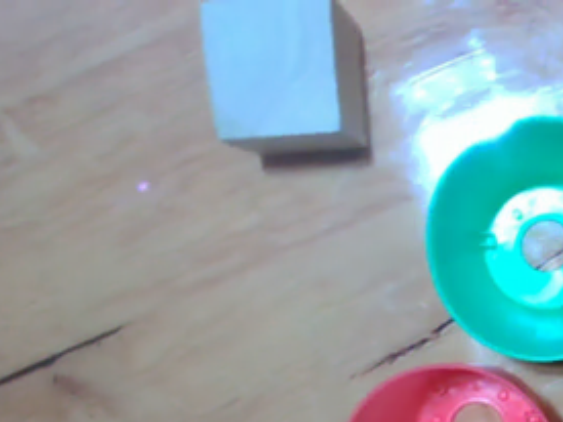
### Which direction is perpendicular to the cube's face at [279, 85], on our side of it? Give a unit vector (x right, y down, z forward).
x=-0.29, y=-0.02, z=-0.96

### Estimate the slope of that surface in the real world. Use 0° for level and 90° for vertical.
2°.

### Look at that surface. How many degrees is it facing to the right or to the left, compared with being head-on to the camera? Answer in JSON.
{"direction": "left", "degrees": 17}

